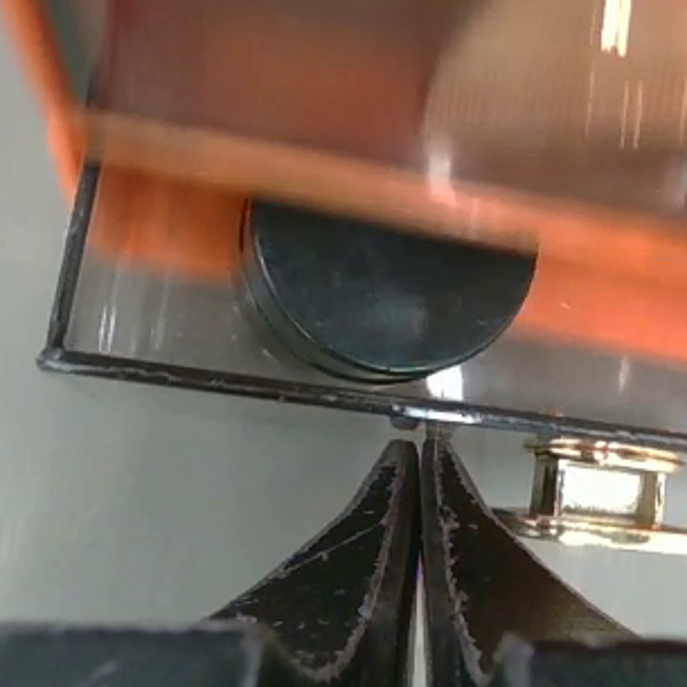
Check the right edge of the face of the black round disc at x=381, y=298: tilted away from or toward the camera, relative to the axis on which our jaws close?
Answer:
away from the camera
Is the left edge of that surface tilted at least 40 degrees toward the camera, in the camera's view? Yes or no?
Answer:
no
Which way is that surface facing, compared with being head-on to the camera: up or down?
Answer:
up
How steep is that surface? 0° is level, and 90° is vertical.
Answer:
5 degrees
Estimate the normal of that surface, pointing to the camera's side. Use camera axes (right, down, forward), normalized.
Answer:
[0.26, -0.15, -0.95]
